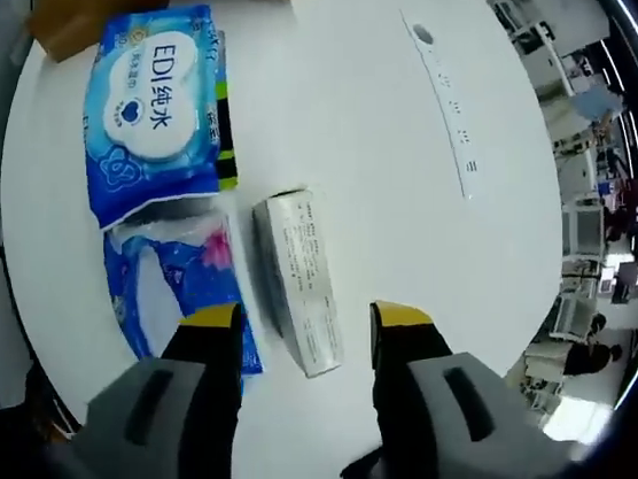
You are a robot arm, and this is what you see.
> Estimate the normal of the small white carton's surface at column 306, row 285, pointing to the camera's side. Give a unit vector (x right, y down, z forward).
(0.34, 0.06, -0.94)
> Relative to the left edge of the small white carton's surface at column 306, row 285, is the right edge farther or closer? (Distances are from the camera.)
farther
